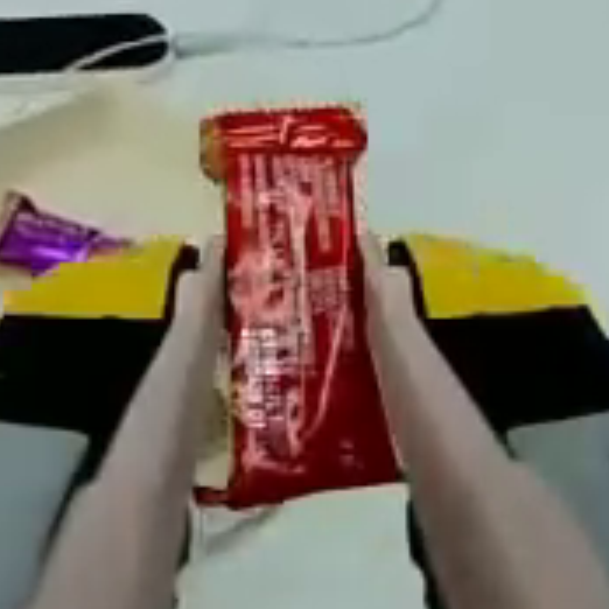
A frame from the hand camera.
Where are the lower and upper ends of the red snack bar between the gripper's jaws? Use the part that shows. (312, 502) and (281, 108)
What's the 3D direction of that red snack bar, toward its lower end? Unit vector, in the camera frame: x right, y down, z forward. [0.08, 0.92, -0.38]
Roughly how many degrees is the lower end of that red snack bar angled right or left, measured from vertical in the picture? 4° right
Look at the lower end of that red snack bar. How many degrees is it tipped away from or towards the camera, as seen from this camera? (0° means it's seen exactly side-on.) 24° towards the camera
